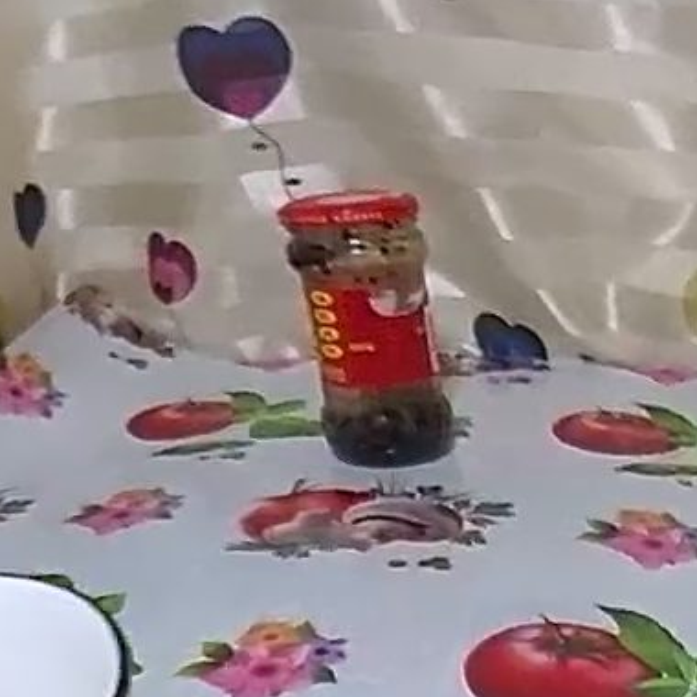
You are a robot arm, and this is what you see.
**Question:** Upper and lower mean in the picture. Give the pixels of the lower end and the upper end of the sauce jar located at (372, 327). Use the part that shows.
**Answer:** (399, 466) and (340, 189)

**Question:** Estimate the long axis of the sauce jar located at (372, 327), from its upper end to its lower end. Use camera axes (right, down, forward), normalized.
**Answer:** x=0.16, y=0.95, z=0.28

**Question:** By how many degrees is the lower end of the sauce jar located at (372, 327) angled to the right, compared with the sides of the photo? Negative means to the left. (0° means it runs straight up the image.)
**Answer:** 12

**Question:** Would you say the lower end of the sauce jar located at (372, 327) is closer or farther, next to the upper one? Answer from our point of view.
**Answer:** Farther.

